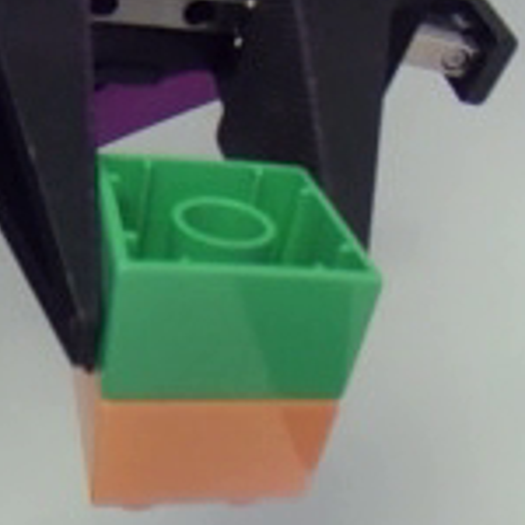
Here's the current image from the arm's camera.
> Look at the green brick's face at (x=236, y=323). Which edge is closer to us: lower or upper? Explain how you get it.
Normal (right, down, forward): x=0.25, y=0.50, z=-0.83
Result: upper
